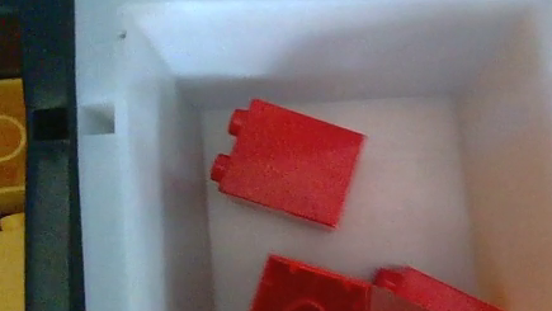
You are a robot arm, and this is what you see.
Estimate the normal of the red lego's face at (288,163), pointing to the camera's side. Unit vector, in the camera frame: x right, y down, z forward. [-0.08, -0.21, -0.98]
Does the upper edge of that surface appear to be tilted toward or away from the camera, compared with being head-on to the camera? away
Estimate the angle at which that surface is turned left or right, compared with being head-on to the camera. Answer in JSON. {"direction": "left", "degrees": 3}
